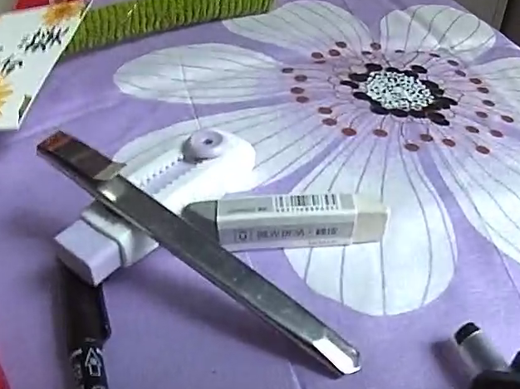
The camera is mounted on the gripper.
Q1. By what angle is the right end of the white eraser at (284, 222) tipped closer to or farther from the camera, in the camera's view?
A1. farther from the camera by 4°

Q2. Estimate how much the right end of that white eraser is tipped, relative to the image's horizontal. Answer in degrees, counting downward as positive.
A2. 0

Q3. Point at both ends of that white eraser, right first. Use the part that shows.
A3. (387, 223) and (182, 224)

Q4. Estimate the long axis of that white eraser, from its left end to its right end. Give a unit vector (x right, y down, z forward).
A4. (1.00, 0.00, 0.02)

